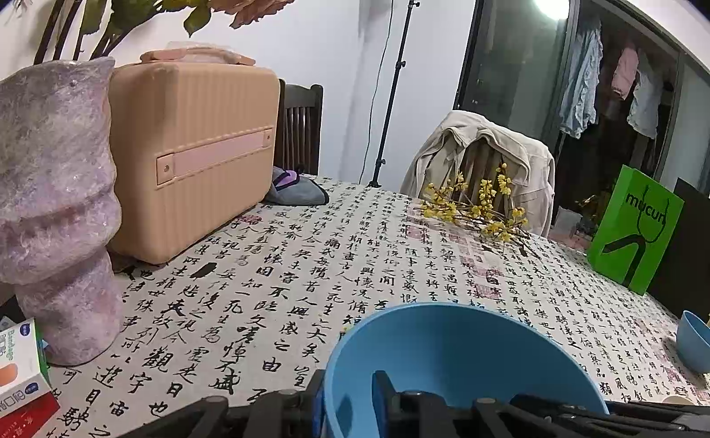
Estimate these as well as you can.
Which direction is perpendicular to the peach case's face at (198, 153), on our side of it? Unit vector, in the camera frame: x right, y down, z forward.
[0.95, 0.25, -0.17]

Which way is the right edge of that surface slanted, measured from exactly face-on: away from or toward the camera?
away

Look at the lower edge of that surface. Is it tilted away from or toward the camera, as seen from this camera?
away

